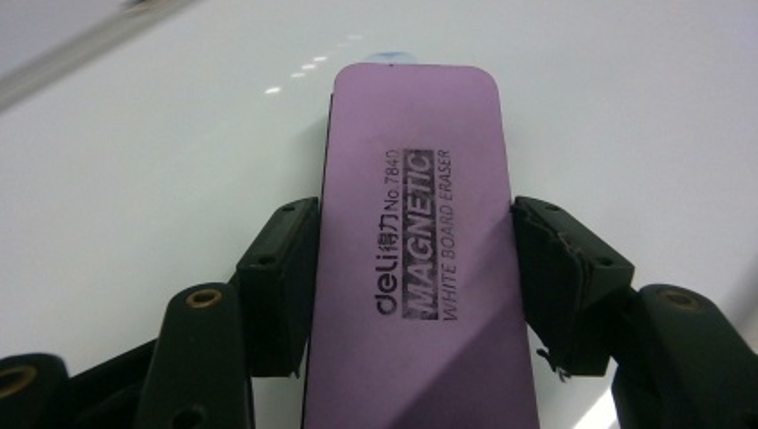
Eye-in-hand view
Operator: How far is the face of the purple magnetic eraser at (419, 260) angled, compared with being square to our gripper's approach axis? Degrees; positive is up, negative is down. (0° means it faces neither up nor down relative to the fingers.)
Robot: 41
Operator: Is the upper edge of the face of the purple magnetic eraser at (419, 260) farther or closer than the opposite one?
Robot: Farther.
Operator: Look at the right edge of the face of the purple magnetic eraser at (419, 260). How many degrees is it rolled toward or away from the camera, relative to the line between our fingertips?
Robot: Away from the camera by 1°.
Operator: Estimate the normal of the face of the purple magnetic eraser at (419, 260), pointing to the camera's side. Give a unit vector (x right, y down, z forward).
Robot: x=0.01, y=-0.40, z=-0.92
